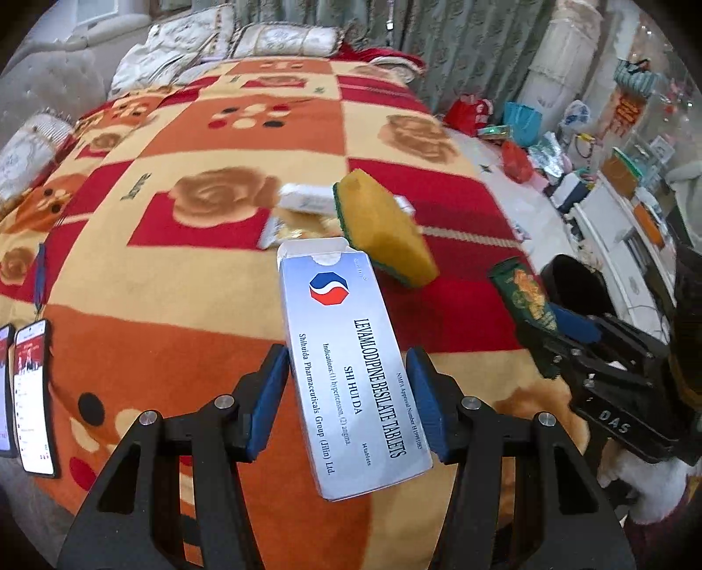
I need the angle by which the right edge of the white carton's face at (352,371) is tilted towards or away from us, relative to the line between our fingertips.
9 deg away.
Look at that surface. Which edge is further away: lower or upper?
Upper.
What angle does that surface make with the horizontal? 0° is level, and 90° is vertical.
1 deg.
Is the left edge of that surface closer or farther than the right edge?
Closer.
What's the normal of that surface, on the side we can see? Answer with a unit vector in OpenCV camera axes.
x=0.17, y=-0.55, z=-0.82
